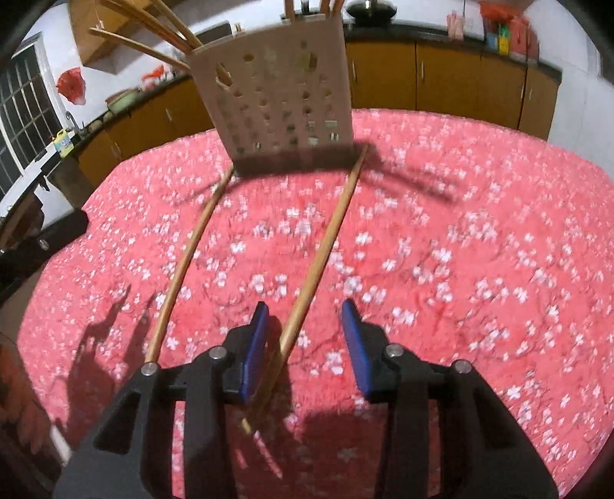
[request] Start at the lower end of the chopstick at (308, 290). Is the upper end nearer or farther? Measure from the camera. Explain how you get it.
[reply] Ends: upper (365, 144); lower (246, 432)
Axis, lower to upper (right, down, forward): (0.36, -0.78, 0.52)
Result: Farther.
